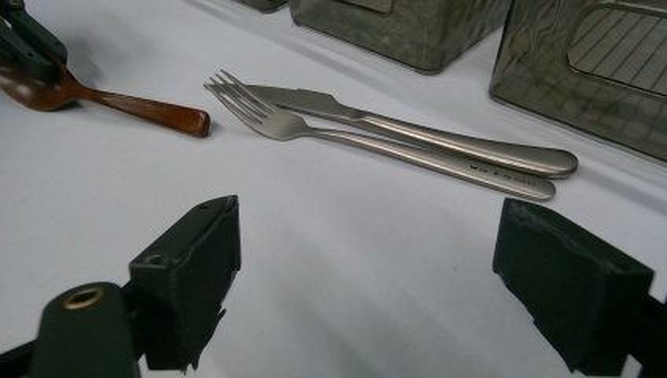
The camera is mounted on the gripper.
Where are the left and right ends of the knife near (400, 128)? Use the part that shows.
(247, 87) and (573, 174)
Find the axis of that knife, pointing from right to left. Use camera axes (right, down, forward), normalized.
x=-0.86, y=-0.32, z=0.40
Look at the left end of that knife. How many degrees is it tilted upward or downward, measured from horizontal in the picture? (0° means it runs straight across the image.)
Up by 15°
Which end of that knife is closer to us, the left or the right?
Right
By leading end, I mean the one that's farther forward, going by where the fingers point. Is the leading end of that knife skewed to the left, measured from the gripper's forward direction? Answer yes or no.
Yes
